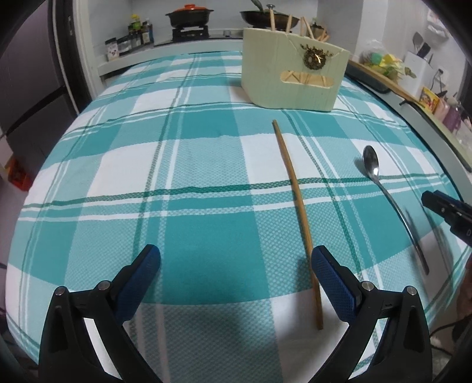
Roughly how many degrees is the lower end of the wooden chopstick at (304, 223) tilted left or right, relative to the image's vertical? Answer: Right by 12°.
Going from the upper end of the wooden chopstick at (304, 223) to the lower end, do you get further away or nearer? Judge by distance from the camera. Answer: Nearer.
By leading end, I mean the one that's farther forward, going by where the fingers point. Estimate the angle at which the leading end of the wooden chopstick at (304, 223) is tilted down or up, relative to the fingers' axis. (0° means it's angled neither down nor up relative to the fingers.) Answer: Up by 39°.
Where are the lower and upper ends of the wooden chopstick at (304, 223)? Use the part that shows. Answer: (319, 329) and (273, 120)
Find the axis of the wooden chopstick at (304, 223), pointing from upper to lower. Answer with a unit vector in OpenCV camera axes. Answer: (0.03, 0.80, -0.60)
